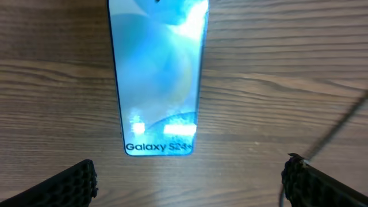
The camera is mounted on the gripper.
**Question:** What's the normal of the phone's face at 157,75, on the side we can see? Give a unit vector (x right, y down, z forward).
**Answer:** x=0.08, y=0.45, z=-0.89

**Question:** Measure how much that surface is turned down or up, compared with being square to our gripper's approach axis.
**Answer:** Down by 1°

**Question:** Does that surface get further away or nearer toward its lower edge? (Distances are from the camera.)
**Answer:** Further away

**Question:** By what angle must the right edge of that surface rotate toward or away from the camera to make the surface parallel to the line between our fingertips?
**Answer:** Turn it toward the camera by 5°

